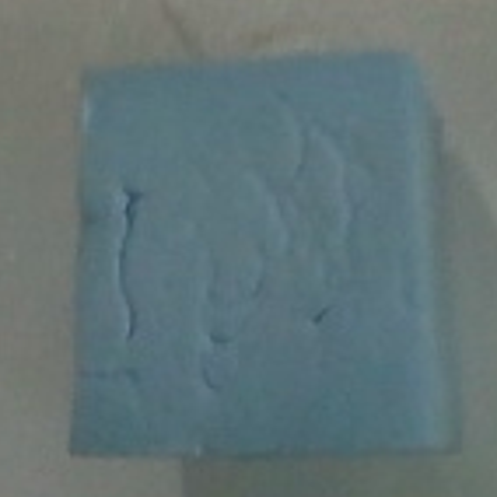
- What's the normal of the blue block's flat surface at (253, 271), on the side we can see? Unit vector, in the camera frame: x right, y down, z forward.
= (-0.21, -0.14, -0.97)
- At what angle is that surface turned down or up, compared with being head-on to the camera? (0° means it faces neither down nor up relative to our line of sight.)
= up by 8°
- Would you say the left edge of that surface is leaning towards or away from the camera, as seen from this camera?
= away
